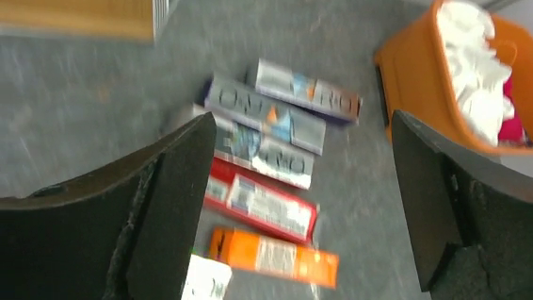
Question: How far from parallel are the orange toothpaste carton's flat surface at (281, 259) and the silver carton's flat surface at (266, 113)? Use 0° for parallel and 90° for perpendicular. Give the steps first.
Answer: Normal (right, down, forward): [0.46, -0.18, -0.87]
Other normal: [0.45, -0.18, -0.87]
Result: 0 deg.

